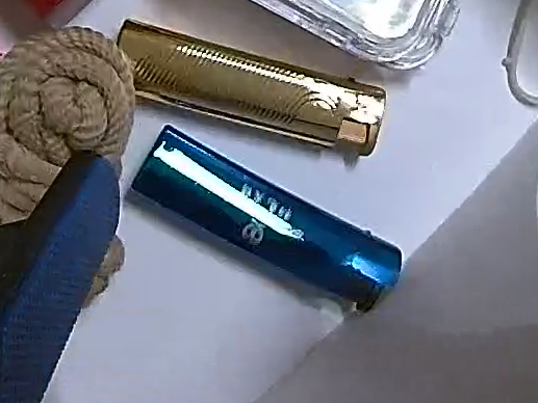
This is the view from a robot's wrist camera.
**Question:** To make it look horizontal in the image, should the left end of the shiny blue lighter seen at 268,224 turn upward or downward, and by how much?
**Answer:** Turn it down by 29°

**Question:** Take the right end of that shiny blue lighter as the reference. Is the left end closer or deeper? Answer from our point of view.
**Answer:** Closer

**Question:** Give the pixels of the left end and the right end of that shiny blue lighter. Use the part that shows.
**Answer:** 148,154 and 392,287

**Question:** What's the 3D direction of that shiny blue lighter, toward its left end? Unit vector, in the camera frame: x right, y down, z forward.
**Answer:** (-0.86, -0.48, -0.15)

